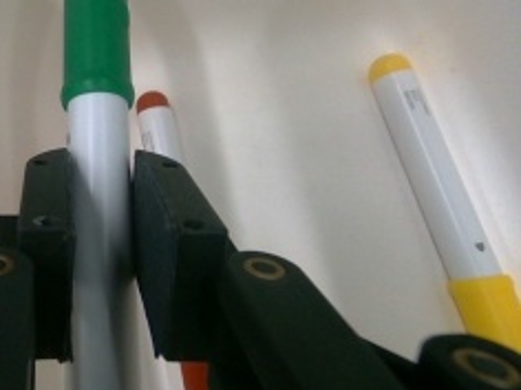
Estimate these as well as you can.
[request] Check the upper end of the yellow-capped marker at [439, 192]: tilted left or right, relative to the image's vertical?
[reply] Left.
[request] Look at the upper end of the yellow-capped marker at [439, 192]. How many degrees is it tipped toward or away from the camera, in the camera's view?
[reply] 7 degrees away.
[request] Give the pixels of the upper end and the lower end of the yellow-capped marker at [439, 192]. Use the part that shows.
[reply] [384, 55] and [505, 351]
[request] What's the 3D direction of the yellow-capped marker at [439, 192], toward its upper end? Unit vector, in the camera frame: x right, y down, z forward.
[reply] x=-0.23, y=-0.96, z=0.17
